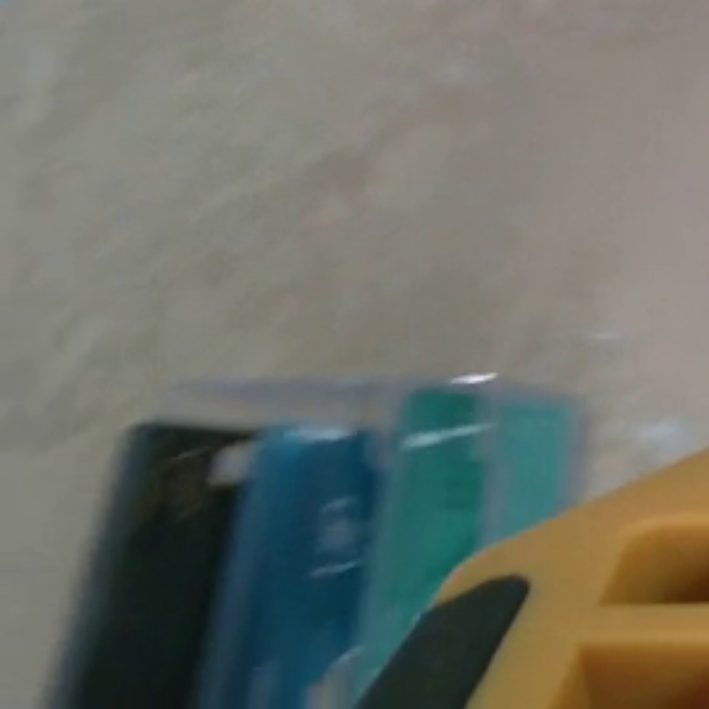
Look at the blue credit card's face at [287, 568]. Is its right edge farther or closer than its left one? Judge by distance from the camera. Farther
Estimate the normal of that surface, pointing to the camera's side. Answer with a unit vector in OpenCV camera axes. (0.24, -0.22, -0.95)
